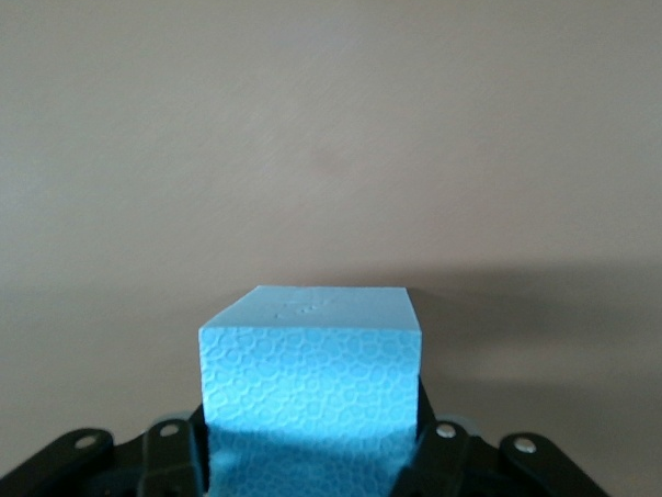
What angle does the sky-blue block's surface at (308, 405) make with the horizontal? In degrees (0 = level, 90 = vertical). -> 6 deg.
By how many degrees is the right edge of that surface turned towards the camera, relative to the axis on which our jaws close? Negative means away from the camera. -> 1
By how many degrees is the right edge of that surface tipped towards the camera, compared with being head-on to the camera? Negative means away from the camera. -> 7
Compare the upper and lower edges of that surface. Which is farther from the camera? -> Lower.
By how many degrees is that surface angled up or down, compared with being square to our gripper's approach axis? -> Up by 3 deg.
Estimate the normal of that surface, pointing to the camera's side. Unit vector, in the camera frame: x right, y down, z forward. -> (-0.06, 0.09, -0.99)
